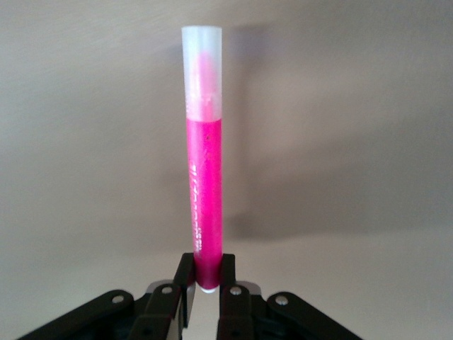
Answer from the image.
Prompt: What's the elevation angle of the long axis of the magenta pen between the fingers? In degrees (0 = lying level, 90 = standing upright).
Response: 5 degrees.

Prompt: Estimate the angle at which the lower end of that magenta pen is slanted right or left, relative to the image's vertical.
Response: Right by 2 degrees.

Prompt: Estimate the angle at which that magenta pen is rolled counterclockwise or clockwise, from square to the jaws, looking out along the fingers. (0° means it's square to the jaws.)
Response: 0 degrees.

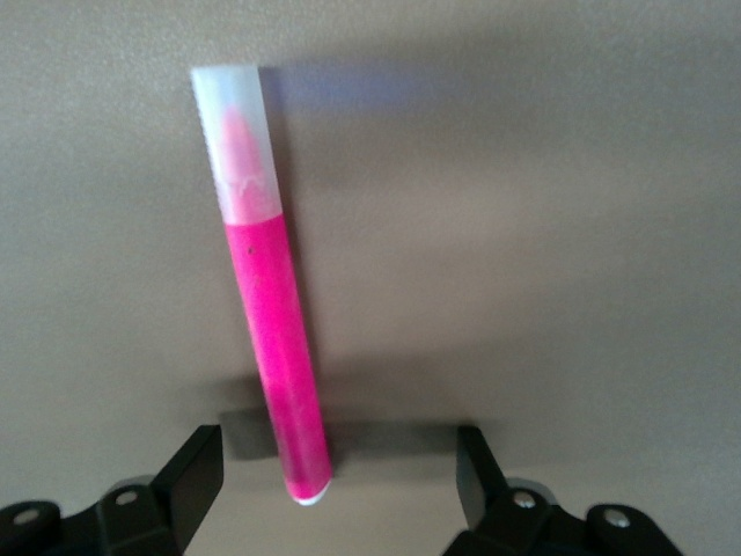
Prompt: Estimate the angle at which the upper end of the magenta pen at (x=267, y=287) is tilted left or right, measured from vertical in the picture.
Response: Left by 13 degrees.

